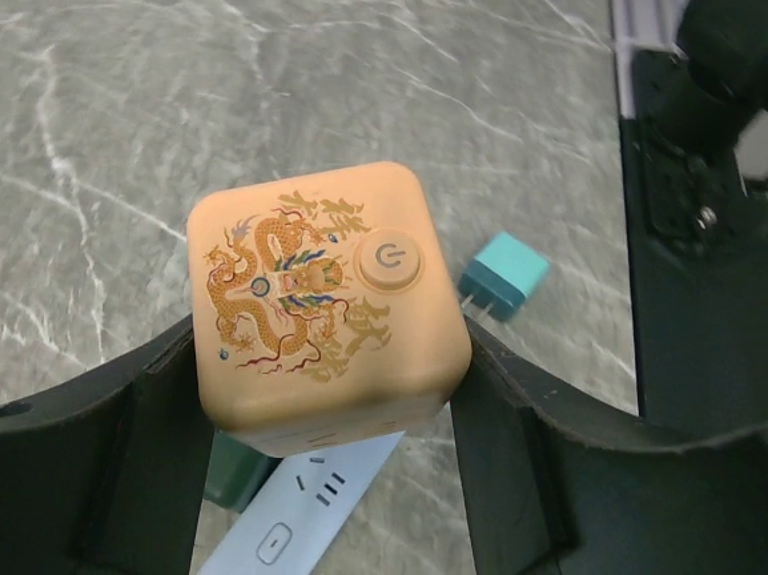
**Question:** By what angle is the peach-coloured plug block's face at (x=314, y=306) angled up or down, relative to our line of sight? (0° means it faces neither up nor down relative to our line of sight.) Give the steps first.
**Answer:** Normal (right, down, forward): [0.02, -0.38, -0.92]
Result: 20° up.

